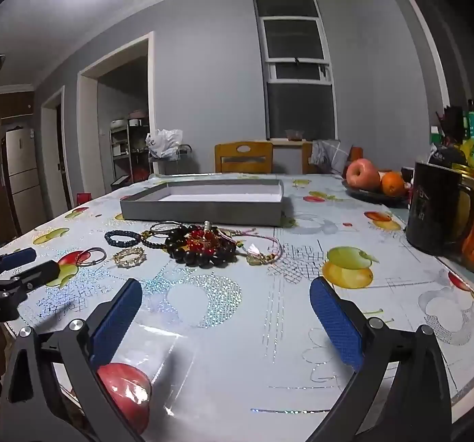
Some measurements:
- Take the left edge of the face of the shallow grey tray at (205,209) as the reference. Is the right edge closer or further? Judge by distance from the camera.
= closer
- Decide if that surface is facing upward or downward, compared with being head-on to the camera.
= downward
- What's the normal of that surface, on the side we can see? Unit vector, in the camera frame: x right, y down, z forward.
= (-0.20, 0.39, -0.90)
